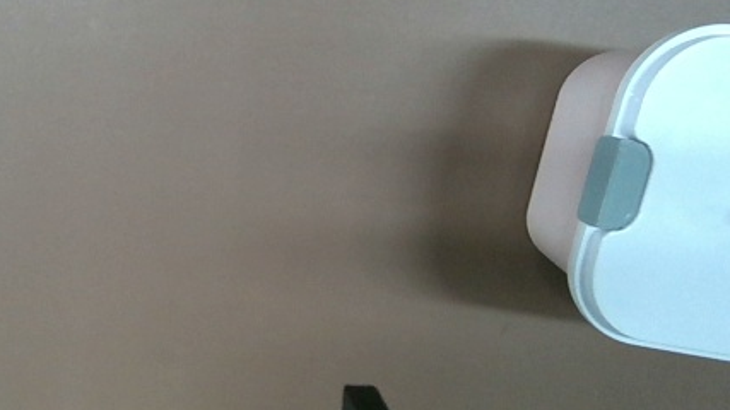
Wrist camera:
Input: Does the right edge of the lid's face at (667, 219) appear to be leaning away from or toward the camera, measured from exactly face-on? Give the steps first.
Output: Normal (right, down, forward): (0.29, 0.23, -0.93)
Result: away from the camera
